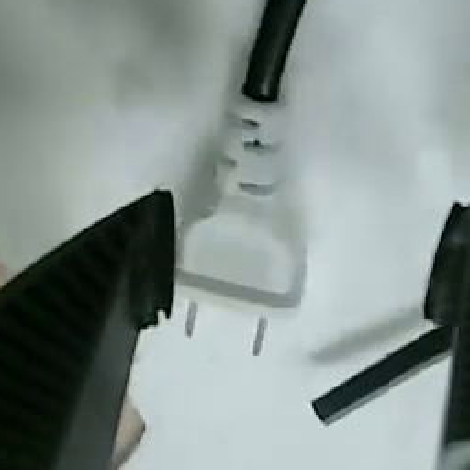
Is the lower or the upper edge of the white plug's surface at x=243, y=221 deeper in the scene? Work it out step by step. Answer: Normal (right, down, forward): (-0.13, 0.66, -0.74)
Result: lower
